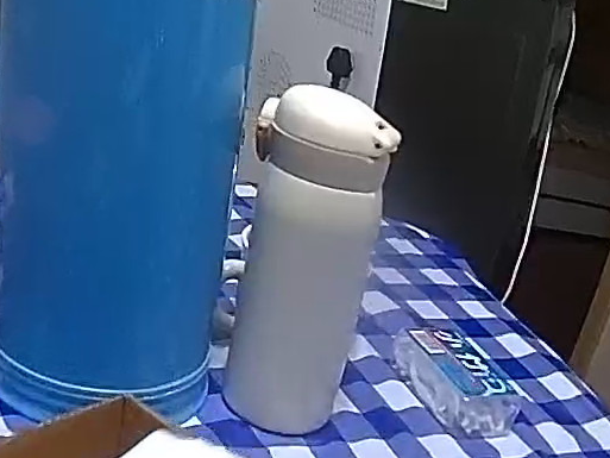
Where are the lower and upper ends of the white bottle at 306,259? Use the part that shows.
278,432 and 326,87

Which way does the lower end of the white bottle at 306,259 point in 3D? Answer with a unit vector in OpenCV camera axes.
(-0.15, 0.93, 0.33)

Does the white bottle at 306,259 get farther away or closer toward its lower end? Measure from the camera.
Farther away.

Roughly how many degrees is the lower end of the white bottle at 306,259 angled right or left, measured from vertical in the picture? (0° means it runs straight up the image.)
Left by 8°.

